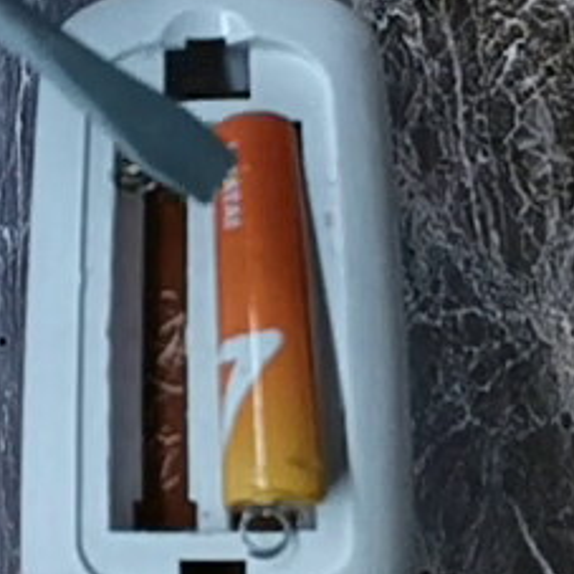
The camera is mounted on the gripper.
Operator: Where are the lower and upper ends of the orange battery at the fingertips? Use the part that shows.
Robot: (271, 510) and (257, 114)
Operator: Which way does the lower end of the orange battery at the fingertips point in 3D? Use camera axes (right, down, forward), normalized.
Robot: (0.05, 0.96, -0.27)
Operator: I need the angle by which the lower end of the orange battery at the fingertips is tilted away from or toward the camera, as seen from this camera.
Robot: 15° toward the camera
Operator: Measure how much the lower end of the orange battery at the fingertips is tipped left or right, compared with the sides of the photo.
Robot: 2° right
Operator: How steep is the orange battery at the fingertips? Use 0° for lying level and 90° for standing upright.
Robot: 5°
